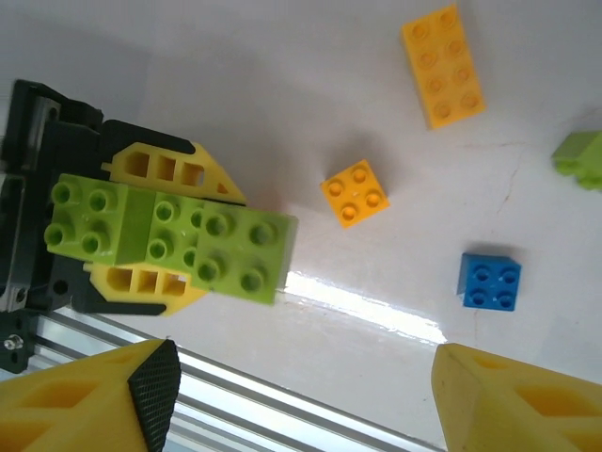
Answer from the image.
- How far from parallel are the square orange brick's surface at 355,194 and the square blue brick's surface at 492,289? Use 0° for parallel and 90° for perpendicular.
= 1°
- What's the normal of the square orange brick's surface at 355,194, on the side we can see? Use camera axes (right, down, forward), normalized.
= (-0.18, 0.17, -0.97)
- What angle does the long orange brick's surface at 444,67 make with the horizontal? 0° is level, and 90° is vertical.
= 1°
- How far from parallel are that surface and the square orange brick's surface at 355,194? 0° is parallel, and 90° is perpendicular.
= 2°
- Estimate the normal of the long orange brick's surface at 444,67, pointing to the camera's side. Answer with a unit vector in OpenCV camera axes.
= (-0.19, 0.19, -0.96)
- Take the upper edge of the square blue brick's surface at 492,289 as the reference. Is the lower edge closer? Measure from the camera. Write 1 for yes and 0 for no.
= 0
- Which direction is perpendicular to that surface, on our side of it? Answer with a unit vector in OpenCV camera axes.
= (-0.21, 0.16, -0.97)
